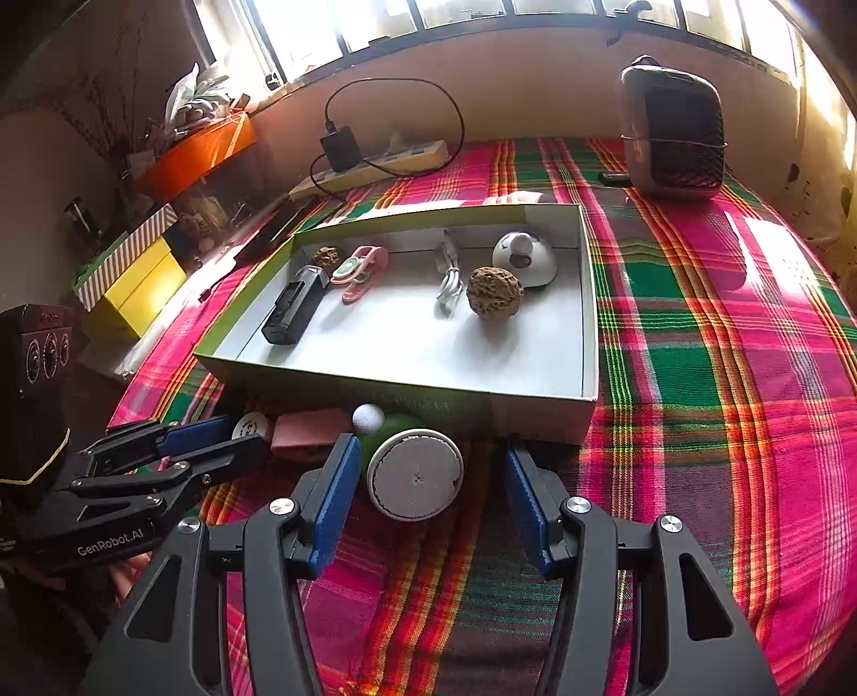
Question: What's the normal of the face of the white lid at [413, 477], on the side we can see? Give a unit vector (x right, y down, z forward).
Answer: [0.25, -0.01, -0.97]

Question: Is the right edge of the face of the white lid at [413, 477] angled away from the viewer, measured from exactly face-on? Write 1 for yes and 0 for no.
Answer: 1

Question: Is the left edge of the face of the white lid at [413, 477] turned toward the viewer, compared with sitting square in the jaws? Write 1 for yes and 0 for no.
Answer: 1

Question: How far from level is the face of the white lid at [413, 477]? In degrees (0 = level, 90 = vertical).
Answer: 51 degrees.

